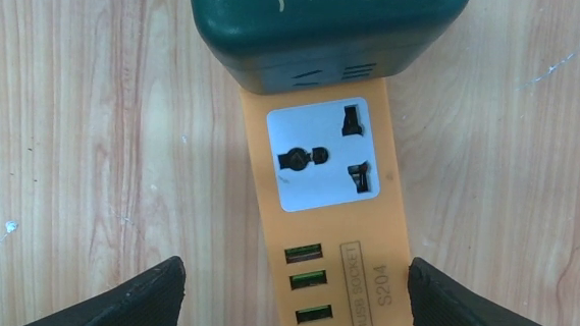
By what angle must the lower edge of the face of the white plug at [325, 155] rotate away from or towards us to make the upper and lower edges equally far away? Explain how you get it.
Normal (right, down, forward): [0.00, 0.05, -1.00]
Result: Turn it towards us by 2°.
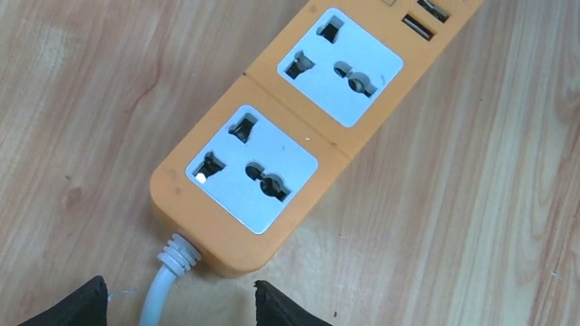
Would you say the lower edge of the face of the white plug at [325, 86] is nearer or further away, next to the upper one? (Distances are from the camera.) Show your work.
Normal (right, down, forward): [0.25, -0.31, -0.92]
Result: Nearer.
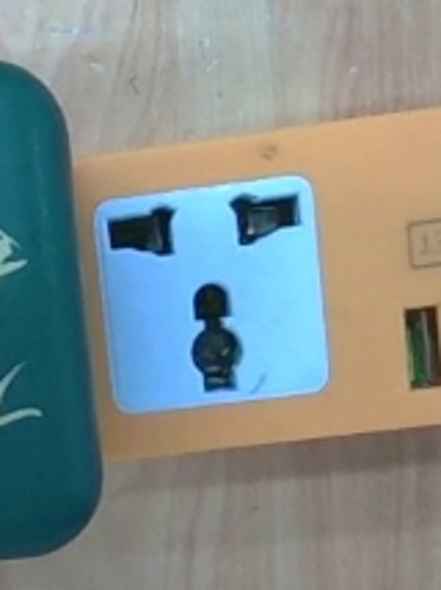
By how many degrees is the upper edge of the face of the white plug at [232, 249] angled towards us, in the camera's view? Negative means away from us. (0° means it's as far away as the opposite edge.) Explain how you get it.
Normal (right, down, forward): [0.10, -0.03, -0.99]
Result: -4
